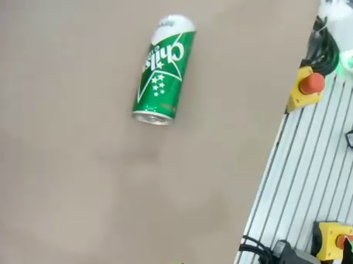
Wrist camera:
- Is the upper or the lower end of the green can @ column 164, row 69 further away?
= The upper end.
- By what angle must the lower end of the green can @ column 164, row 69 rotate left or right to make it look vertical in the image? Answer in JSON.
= {"turn": "right", "degrees": 14}
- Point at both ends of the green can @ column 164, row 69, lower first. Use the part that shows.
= column 153, row 124 and column 179, row 14
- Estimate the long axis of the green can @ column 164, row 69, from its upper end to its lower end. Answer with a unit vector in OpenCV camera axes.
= [-0.16, 0.97, -0.18]
